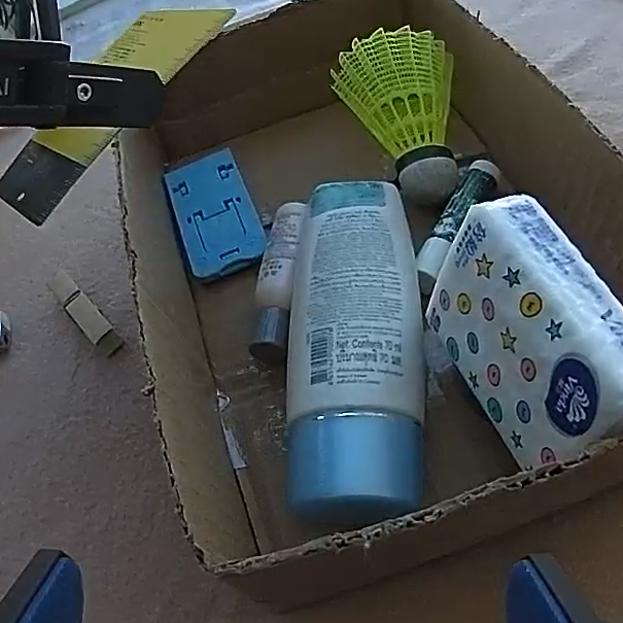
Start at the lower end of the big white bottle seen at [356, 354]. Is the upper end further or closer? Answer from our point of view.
further
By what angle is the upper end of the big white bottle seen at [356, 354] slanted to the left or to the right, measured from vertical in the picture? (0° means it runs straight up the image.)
left by 1 deg
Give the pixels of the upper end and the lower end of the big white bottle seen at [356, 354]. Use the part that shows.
[350, 181] and [358, 526]
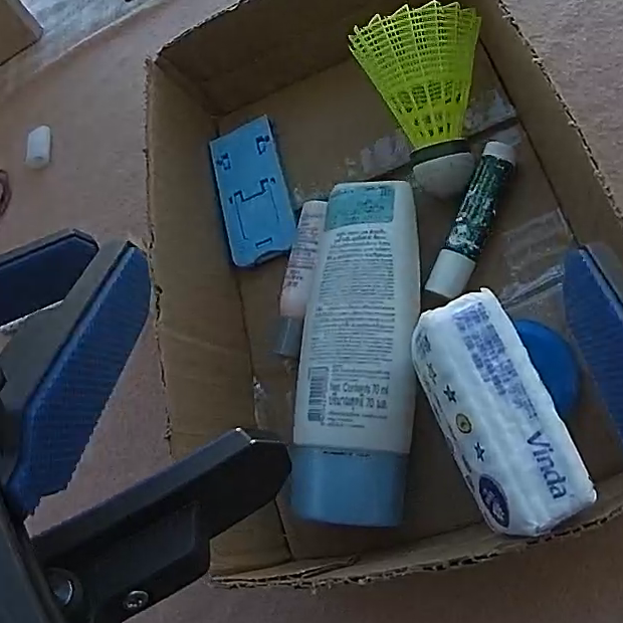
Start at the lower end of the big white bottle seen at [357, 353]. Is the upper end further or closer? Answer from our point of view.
further
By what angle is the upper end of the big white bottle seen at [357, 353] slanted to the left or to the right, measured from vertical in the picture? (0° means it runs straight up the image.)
right by 6 deg
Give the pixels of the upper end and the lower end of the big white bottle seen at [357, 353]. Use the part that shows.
[374, 179] and [339, 524]
